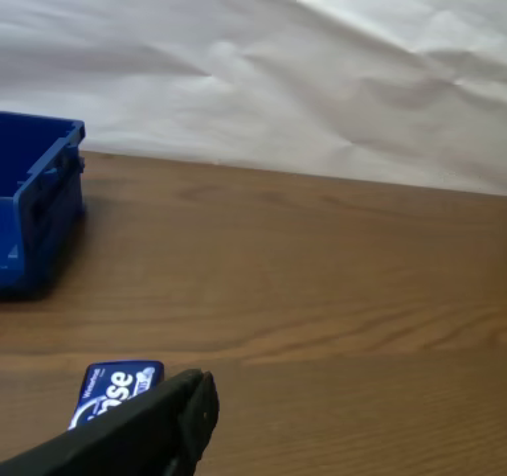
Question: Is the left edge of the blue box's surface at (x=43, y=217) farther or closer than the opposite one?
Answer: Closer.

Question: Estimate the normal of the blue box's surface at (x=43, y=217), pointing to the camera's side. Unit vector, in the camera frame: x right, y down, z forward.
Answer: x=1.00, y=0.06, z=0.08

